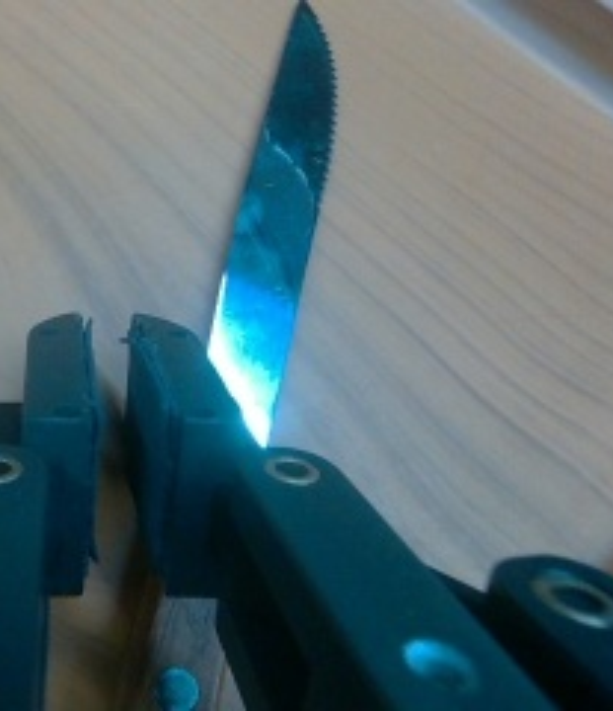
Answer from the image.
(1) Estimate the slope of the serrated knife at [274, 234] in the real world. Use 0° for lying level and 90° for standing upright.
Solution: 0 degrees
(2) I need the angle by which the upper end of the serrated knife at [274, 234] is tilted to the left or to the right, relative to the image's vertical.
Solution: Right by 12 degrees
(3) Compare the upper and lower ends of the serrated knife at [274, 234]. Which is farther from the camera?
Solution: Upper
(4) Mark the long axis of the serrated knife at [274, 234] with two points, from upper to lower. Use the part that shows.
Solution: [322, 2] and [232, 436]
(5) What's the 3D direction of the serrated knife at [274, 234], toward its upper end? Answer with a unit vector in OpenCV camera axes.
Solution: [0.15, -0.90, 0.41]
